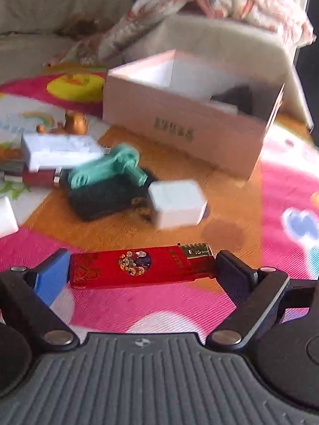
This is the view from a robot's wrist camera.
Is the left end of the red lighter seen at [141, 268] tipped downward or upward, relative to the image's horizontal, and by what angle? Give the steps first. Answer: Ends: left [67, 273]; right [215, 259]
Result: down by 5°
